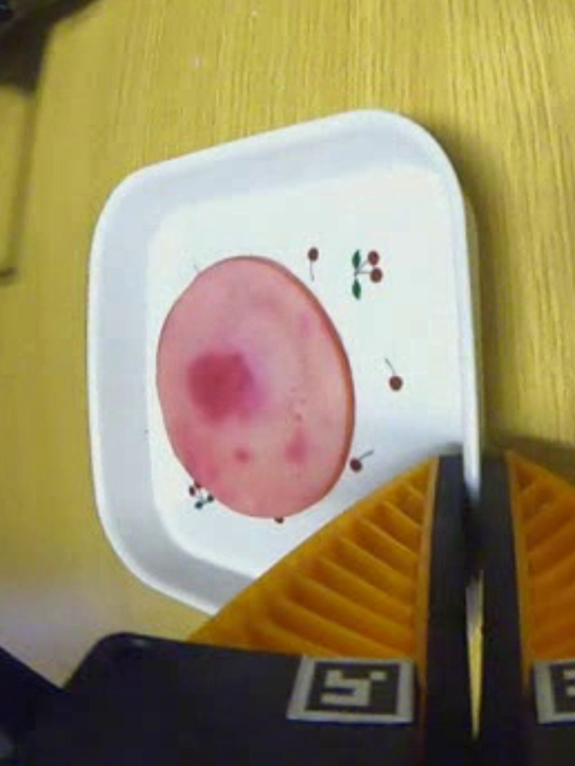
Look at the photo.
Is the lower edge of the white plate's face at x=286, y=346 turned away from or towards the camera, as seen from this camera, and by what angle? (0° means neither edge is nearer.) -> 0 deg.
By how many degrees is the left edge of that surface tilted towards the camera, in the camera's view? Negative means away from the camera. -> -41
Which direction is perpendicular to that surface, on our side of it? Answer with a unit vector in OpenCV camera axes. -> (-0.65, 0.05, -0.76)
